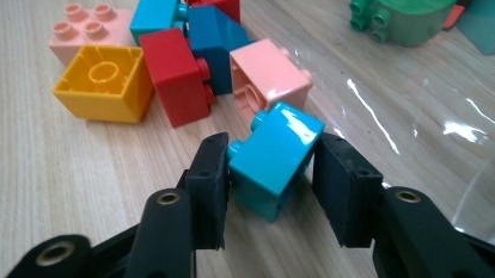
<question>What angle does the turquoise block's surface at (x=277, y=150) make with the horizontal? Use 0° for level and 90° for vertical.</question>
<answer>2 degrees</answer>
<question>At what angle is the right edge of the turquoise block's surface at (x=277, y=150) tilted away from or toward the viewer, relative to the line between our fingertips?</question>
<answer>Toward the viewer by 1 degree</answer>
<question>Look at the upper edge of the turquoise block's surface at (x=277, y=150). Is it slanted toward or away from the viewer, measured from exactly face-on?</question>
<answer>Away from the viewer</answer>
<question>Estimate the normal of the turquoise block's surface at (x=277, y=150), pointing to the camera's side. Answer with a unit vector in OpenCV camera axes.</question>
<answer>x=-0.01, y=-0.49, z=-0.87</answer>
